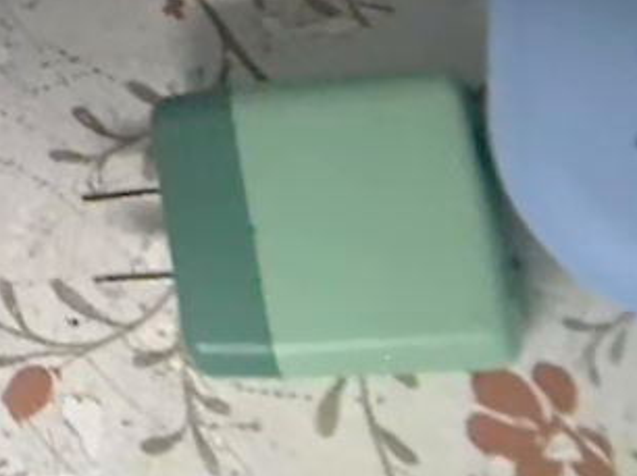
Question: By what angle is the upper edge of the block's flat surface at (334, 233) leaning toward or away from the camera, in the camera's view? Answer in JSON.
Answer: {"direction": "toward", "degrees": 4}

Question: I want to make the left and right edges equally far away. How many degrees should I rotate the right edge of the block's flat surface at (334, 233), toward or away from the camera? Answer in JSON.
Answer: {"turn": "away", "degrees": 7}

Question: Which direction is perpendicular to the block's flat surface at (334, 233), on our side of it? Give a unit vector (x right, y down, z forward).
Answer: x=-0.14, y=0.07, z=-0.99

